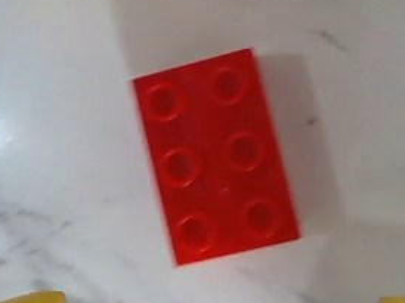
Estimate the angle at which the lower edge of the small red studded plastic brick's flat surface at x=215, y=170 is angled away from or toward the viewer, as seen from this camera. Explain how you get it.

Normal (right, down, forward): x=-0.13, y=0.04, z=-0.99
Result: 4° away from the viewer

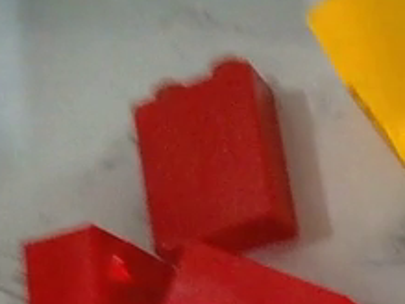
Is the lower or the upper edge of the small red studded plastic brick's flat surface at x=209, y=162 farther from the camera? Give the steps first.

Normal (right, down, forward): x=-0.47, y=-0.38, z=-0.80
Result: The upper edge

